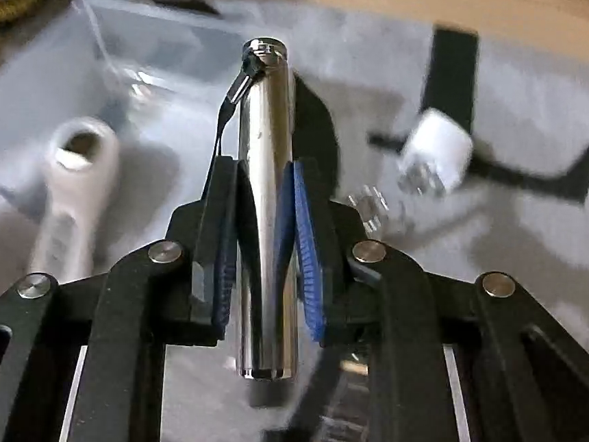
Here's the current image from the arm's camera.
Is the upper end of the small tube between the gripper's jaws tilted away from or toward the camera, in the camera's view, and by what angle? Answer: away by 15°
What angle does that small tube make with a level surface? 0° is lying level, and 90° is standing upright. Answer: 17°
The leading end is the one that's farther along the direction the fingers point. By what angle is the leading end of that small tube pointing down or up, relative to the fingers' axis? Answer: up by 44°
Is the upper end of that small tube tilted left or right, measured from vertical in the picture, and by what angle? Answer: 0°
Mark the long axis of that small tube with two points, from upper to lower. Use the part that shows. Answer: (268, 38) and (266, 379)
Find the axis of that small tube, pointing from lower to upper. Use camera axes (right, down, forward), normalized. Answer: (-0.02, -0.98, 0.19)
